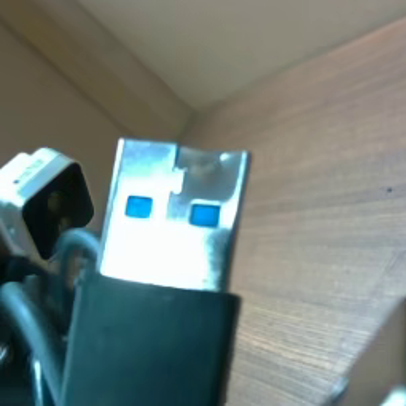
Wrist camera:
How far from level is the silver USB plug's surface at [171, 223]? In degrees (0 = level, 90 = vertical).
58 degrees.
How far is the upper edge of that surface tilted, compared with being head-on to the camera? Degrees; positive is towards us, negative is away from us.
-18
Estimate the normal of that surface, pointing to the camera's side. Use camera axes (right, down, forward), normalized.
(0.02, -0.34, -0.94)
